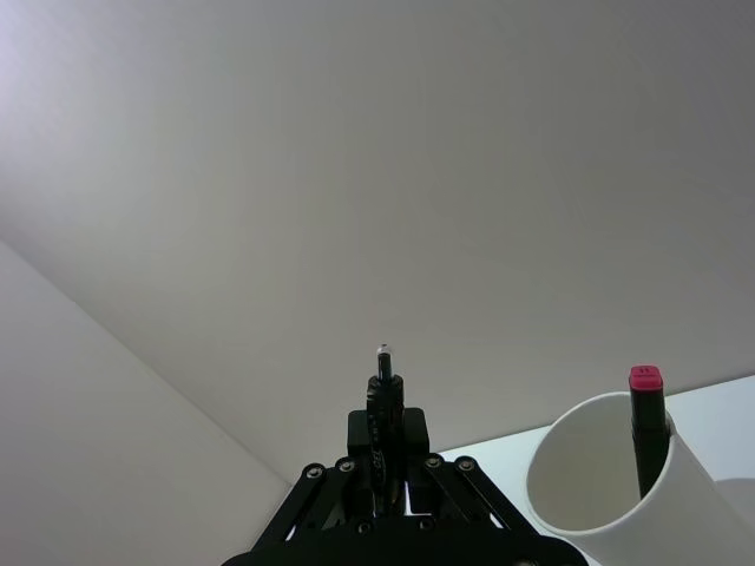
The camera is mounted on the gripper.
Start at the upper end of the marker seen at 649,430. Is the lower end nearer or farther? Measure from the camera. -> farther
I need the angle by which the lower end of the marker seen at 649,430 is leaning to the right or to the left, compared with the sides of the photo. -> 0°
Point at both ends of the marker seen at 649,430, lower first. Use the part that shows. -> 649,498 and 648,365
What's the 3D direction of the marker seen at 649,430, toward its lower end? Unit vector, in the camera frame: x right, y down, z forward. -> x=0.13, y=0.97, z=0.21
